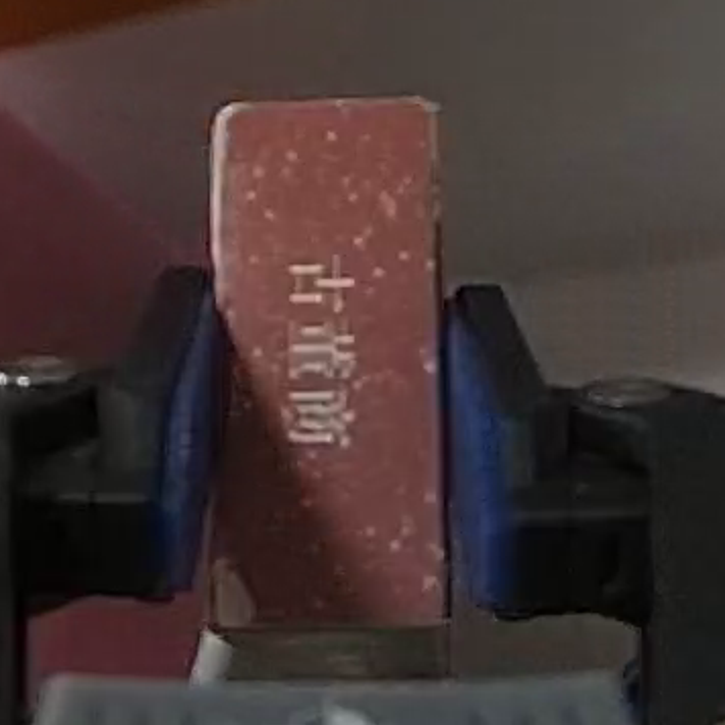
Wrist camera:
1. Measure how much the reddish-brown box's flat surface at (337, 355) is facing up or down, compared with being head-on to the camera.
17° up
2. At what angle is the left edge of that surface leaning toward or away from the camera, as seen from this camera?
4° away
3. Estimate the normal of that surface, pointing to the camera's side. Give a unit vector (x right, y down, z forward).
x=-0.04, y=-0.29, z=-0.96
